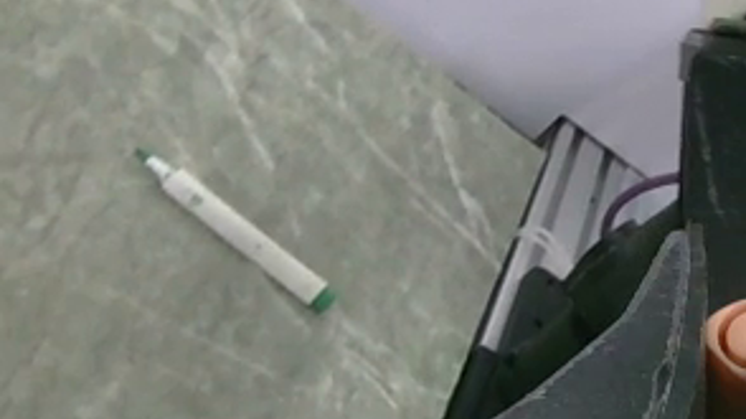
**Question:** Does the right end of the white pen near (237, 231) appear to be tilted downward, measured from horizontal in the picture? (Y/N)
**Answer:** Y

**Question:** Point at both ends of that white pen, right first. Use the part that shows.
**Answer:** (331, 305) and (137, 151)

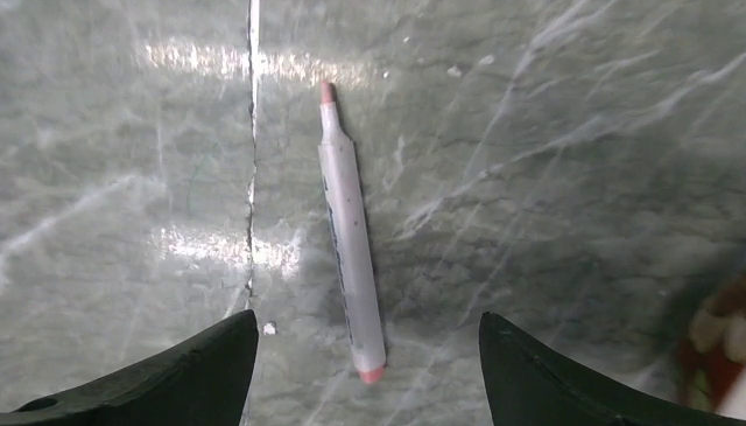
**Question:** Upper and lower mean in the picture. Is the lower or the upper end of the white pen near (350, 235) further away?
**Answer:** the lower end

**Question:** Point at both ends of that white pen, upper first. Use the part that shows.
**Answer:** (325, 81) and (374, 382)

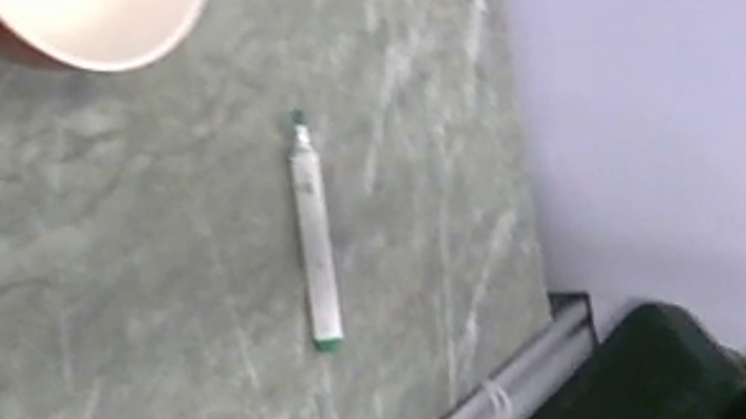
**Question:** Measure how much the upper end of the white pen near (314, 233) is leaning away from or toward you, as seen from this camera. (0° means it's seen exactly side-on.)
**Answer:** 1 degree toward me

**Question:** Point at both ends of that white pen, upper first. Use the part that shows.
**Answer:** (298, 112) and (330, 349)

